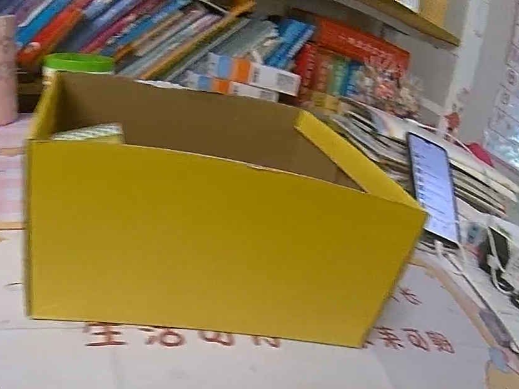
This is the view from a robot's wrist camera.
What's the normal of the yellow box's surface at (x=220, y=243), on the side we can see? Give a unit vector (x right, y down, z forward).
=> [0.27, 0.45, -0.85]
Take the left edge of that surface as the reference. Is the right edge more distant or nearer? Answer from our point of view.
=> More distant
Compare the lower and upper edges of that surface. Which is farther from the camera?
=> The lower edge
